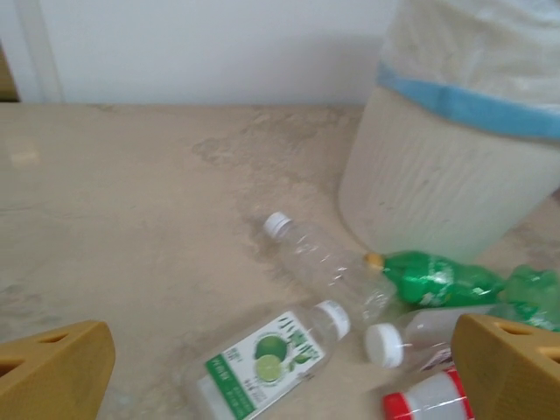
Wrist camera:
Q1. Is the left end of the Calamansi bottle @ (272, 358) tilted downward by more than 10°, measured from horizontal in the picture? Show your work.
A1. Ends: left (191, 408); right (346, 313)
Result: Yep

